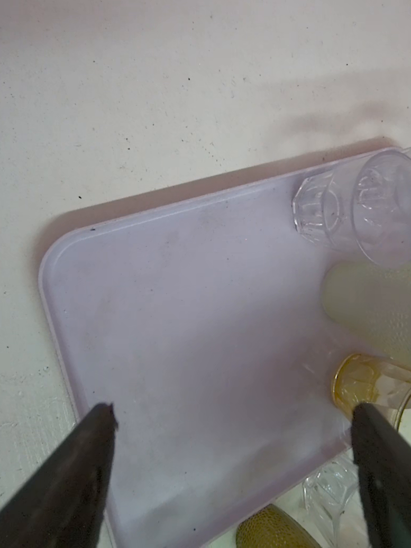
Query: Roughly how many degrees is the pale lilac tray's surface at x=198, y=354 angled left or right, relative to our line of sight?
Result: 20° right
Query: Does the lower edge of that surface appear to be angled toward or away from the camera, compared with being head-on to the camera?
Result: away from the camera
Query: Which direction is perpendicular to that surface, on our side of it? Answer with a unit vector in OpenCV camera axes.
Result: (0.34, 0.15, -0.93)
